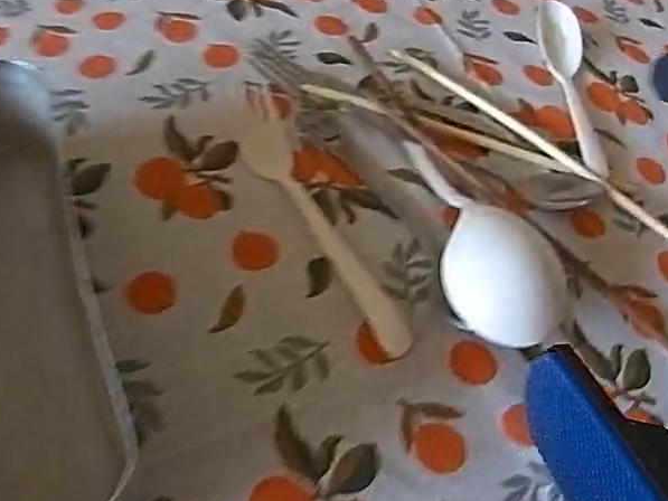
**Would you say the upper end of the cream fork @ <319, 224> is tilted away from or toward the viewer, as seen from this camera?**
away from the viewer

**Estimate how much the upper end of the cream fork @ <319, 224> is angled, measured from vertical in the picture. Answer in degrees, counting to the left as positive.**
34

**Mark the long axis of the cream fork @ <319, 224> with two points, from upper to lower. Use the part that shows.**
<233, 95> and <404, 353>

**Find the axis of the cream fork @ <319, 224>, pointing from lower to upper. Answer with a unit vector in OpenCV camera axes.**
(-0.48, -0.73, 0.49)

